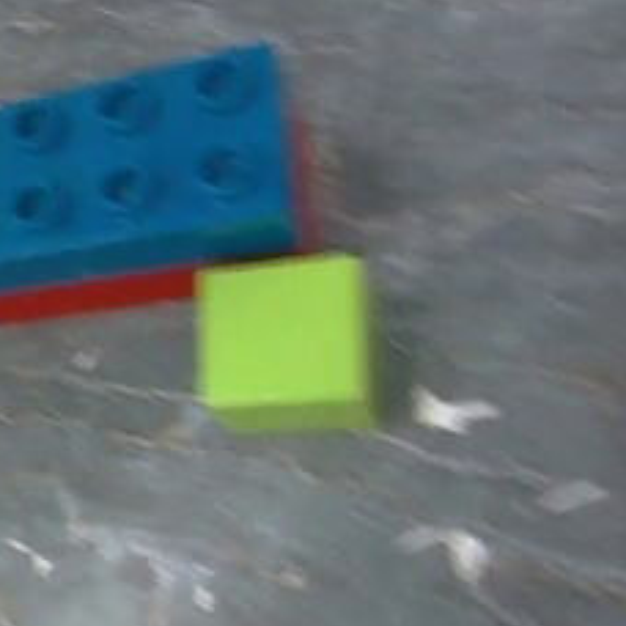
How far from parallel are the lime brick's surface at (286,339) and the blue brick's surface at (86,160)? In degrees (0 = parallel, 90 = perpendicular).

0 degrees

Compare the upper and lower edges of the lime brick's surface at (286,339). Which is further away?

upper

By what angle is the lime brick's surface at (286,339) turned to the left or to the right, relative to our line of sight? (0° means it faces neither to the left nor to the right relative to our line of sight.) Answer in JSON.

{"direction": "left", "degrees": 9}

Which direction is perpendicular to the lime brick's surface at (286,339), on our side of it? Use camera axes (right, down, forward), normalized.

x=-0.13, y=-0.27, z=-0.95

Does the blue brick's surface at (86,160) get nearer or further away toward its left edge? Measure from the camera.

further away

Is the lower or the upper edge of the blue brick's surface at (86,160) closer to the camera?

lower

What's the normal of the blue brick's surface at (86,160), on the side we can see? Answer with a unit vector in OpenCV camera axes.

x=-0.13, y=-0.27, z=-0.95

